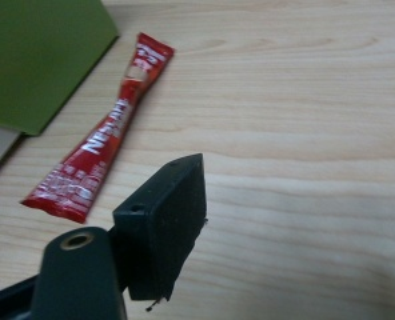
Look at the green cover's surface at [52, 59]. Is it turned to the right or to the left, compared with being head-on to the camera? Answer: Right
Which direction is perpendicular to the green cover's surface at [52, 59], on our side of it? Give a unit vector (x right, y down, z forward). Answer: [0.91, 0.03, -0.42]
